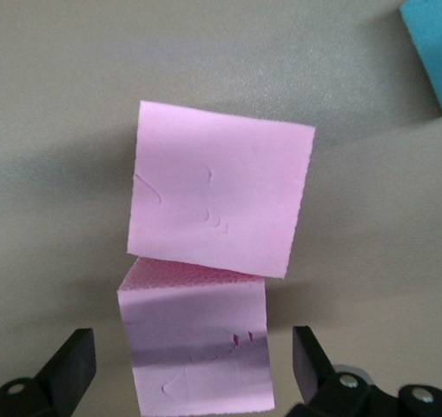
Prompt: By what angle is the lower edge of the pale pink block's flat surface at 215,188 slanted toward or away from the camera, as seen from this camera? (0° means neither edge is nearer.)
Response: 11 degrees away.

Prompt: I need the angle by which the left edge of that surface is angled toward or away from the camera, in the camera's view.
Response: 5 degrees away.

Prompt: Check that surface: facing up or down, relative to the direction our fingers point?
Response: Down.

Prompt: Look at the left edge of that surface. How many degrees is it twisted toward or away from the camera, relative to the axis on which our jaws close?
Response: 5 degrees away.

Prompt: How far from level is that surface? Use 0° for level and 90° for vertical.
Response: 3 degrees.

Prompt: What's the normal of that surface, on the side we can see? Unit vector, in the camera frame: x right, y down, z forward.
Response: x=-0.07, y=0.25, z=-0.97

